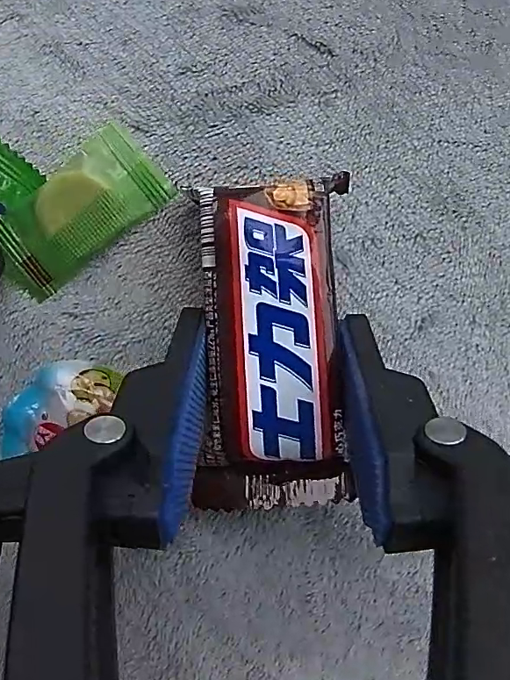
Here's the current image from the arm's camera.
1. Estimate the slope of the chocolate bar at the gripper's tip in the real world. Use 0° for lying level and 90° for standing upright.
3°
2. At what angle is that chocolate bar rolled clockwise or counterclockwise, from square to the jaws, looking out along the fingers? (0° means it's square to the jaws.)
counterclockwise by 2°
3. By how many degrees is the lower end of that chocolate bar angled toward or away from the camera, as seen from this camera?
toward the camera by 4°
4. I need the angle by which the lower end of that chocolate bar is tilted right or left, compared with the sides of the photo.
right by 2°
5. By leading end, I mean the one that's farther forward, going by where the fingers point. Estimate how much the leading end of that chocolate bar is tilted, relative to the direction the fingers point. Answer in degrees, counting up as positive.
56
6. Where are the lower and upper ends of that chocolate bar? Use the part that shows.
(277, 508) and (268, 175)
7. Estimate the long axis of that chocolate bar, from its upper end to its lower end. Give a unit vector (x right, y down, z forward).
[0.02, 1.00, -0.07]
